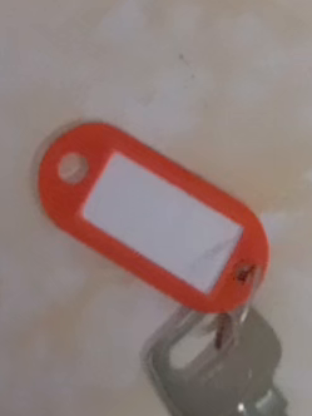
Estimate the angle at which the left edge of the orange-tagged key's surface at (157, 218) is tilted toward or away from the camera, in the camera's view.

away by 5°

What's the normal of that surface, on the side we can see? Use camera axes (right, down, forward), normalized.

x=-0.10, y=-0.12, z=-0.99

